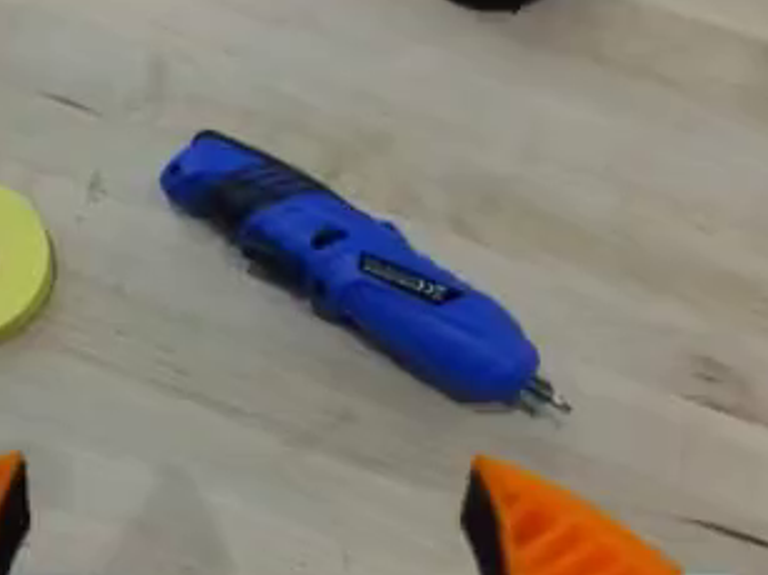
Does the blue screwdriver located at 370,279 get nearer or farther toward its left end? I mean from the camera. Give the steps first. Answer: Ends: left 179,145; right 564,416
Axis, right to left (right, down, forward): [-0.80, -0.57, 0.18]
Result: Farther
